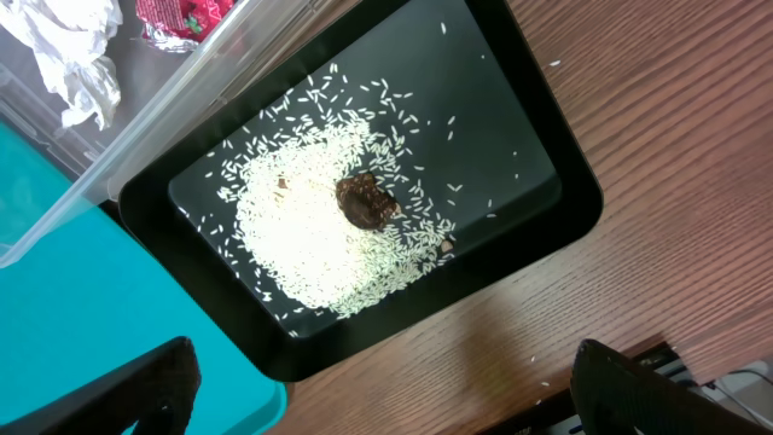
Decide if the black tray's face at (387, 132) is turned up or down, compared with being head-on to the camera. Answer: down
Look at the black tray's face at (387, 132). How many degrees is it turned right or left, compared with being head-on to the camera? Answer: 3° left
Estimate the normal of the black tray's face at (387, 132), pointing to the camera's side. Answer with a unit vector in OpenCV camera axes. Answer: (-0.05, 0.36, -0.93)
